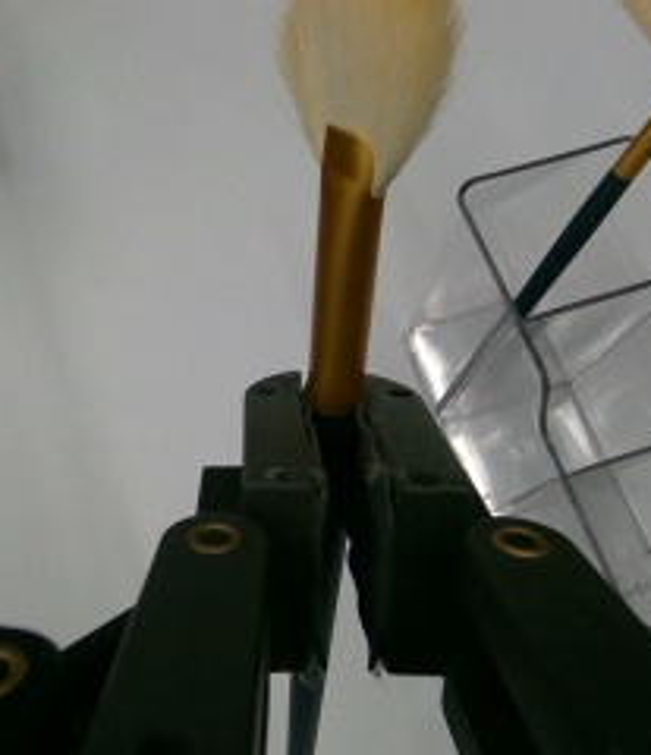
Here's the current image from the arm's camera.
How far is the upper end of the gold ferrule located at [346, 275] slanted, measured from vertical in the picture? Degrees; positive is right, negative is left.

3

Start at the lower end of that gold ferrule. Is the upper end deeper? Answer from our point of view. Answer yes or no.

no

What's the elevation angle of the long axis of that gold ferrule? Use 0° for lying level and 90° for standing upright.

48°

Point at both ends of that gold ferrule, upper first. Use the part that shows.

[354, 127] and [338, 414]

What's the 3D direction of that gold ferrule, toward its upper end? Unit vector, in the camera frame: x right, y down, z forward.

x=0.04, y=-0.88, z=-0.47

